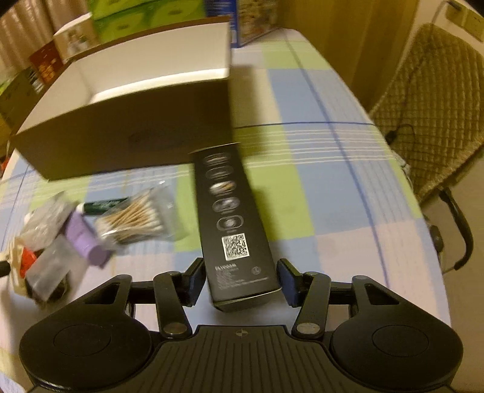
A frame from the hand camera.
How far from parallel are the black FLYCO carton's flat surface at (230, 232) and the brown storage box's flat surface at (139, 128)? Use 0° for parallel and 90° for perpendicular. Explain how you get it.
Normal (right, down, forward): [-0.10, -0.61, -0.79]
Other normal: [0.04, 0.87, -0.49]
Result: 81 degrees
